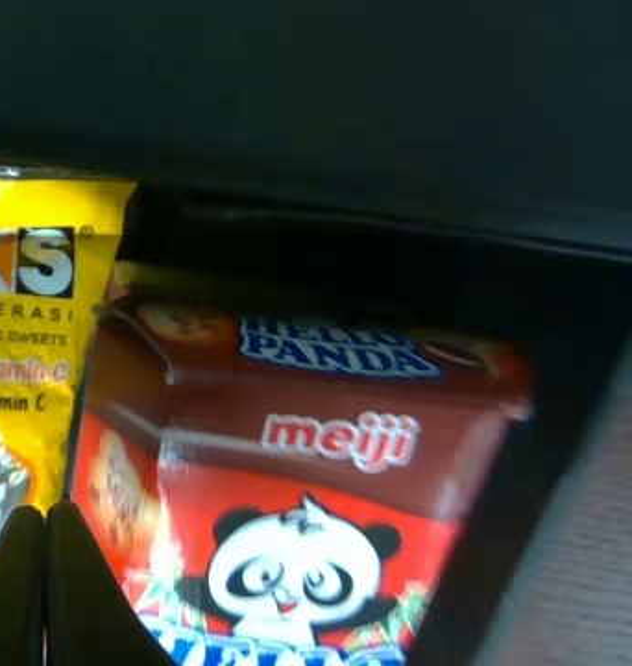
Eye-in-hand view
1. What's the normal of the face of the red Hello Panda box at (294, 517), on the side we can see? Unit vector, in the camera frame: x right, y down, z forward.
(0.34, 0.33, -0.88)
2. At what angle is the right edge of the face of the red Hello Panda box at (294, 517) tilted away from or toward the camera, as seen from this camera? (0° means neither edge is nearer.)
away from the camera by 20 deg
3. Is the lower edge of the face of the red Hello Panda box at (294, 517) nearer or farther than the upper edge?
farther
